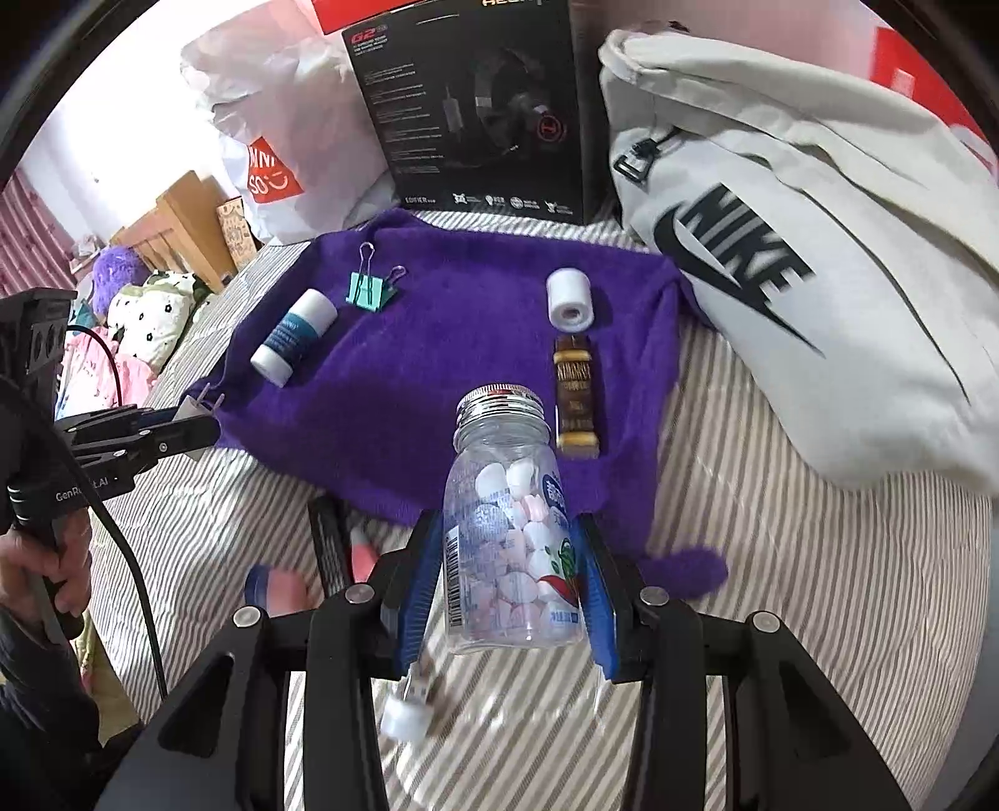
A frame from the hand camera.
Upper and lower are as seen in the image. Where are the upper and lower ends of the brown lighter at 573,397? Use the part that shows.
569,334 and 577,459

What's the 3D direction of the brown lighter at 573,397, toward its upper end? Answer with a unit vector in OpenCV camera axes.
[0.04, -0.86, 0.51]

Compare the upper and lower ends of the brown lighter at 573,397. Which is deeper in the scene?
Upper

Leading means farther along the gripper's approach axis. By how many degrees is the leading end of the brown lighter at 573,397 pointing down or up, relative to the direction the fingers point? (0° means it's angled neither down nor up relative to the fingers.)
47° up

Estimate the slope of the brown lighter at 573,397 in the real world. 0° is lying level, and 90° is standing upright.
1°

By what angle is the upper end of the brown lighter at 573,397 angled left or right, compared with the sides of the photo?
4° left

